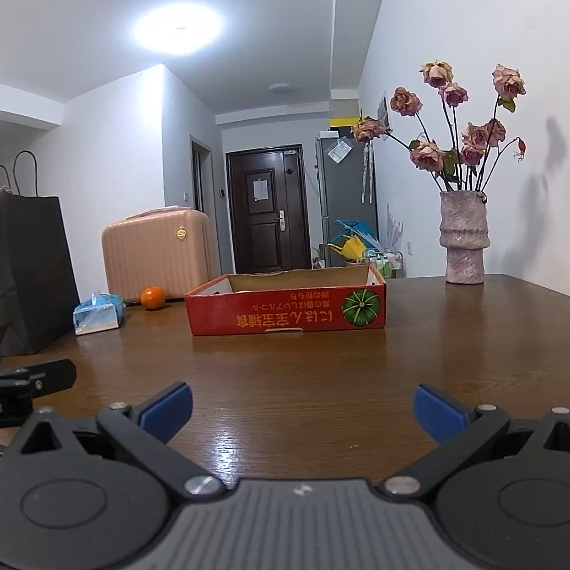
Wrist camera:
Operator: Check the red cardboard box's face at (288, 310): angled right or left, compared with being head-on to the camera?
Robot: left
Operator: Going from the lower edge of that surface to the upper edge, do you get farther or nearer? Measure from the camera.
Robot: nearer
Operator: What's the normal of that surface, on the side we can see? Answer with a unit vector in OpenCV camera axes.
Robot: (-0.14, 0.26, -0.96)
